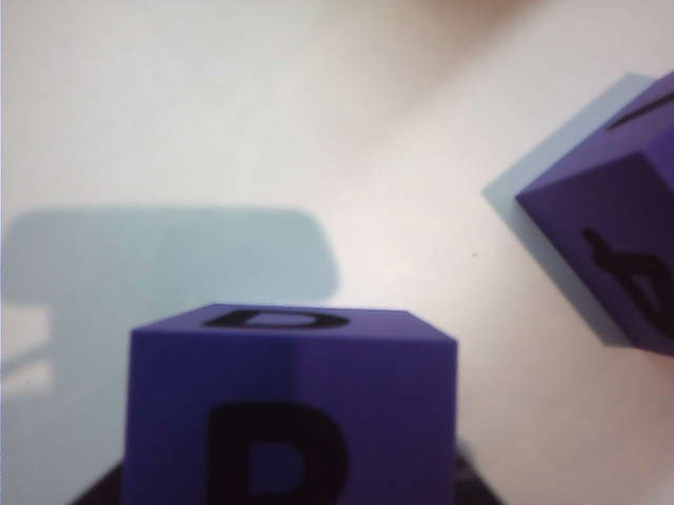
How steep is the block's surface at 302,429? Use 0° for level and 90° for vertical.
4°

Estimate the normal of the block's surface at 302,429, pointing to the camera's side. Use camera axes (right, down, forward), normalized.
x=0.02, y=0.06, z=-1.00

